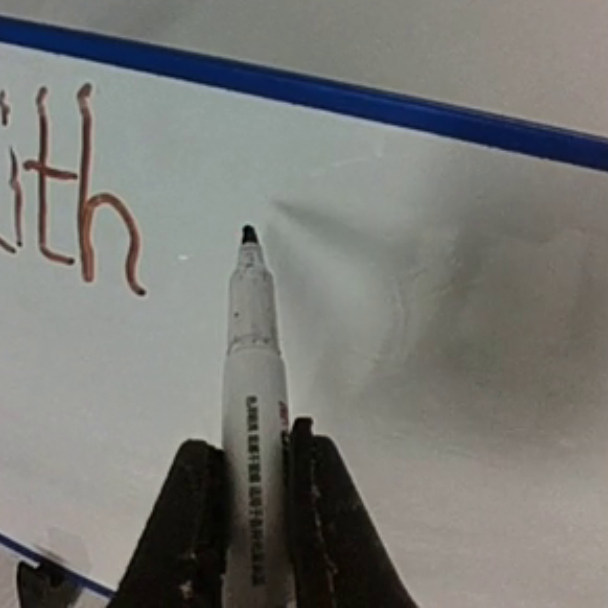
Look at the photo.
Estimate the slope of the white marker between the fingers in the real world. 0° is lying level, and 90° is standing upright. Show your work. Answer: Ends: lower [260, 607]; upper [249, 226]
Axis, upper to lower (right, down, forward): (0.08, 0.59, -0.80)
Up: (-0.07, -0.42, -0.90)
Result: 28°
